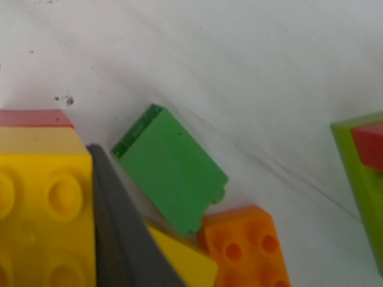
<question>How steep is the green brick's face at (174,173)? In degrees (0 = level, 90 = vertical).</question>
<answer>1°</answer>
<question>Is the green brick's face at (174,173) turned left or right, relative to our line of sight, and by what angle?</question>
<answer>24° right</answer>
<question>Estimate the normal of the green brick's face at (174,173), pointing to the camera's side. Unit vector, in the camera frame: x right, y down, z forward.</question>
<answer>x=0.44, y=0.17, z=-0.88</answer>
